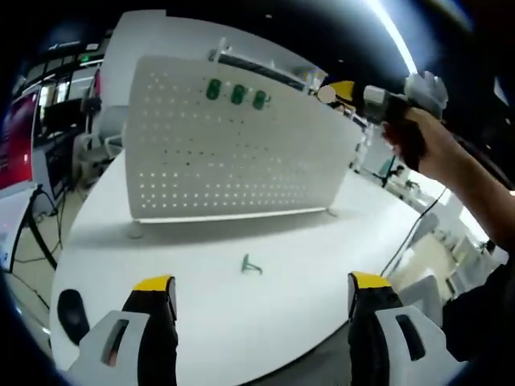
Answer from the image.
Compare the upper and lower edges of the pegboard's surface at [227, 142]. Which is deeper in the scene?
lower
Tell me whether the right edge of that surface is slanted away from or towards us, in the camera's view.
away
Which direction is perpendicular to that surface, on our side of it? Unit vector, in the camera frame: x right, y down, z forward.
(0.44, 0.49, -0.75)
